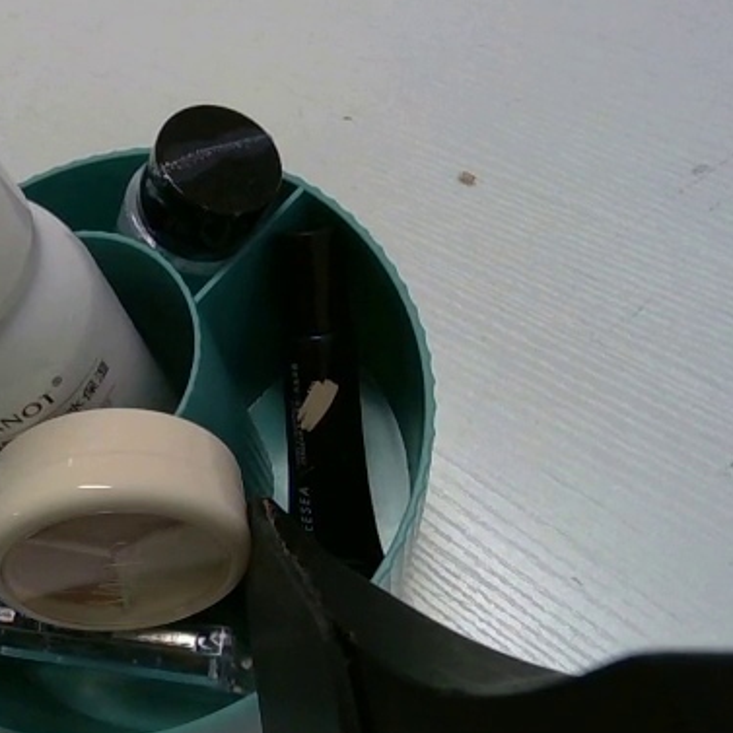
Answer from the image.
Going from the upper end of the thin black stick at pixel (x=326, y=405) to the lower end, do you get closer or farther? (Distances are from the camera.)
farther
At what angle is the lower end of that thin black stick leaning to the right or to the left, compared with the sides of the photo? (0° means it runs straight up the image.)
6 degrees right
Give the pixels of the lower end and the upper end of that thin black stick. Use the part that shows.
(x=343, y=580) and (x=308, y=230)
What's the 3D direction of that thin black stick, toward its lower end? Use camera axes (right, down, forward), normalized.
x=0.09, y=0.98, z=0.18
